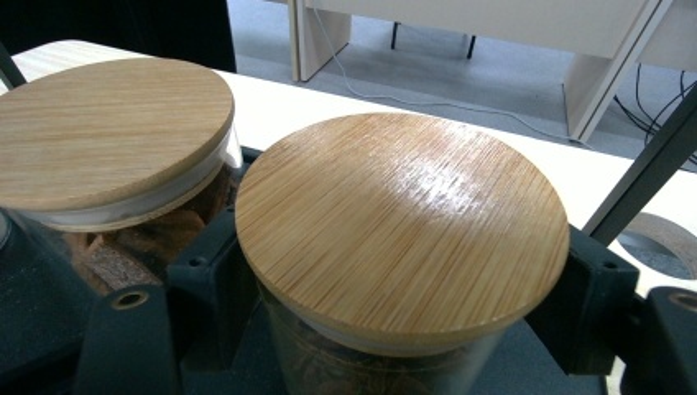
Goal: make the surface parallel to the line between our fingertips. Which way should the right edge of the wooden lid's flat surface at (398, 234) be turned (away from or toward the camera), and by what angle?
0°
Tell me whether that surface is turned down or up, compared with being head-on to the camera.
Up
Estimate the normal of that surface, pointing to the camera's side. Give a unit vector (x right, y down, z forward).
x=0.02, y=-0.73, z=-0.68
